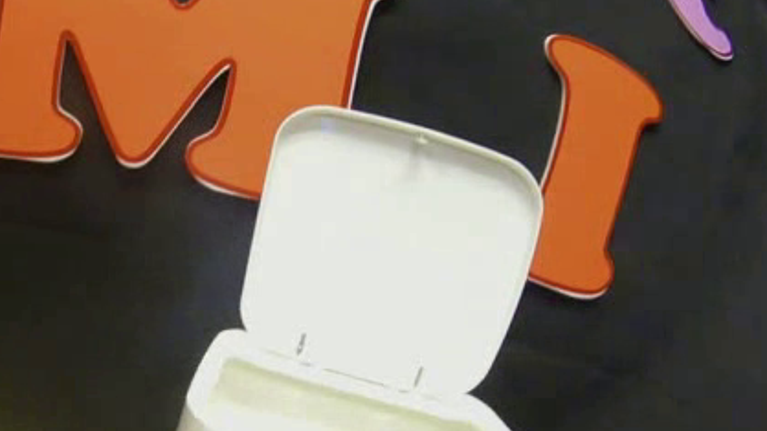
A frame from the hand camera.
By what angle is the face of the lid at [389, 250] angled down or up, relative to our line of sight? down by 8 degrees
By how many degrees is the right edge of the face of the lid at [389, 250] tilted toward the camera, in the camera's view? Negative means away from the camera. -5
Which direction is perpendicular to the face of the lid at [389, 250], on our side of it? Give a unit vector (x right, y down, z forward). (0.08, 0.07, -0.99)
